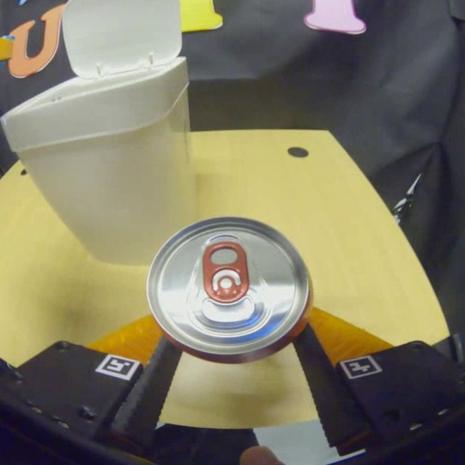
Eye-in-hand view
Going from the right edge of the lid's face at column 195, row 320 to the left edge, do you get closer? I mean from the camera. nope
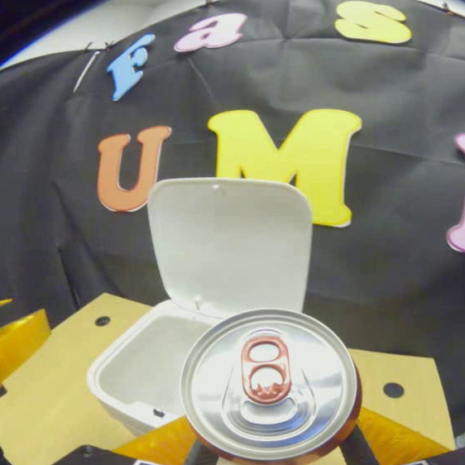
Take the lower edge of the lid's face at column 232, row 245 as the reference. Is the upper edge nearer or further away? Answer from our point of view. nearer
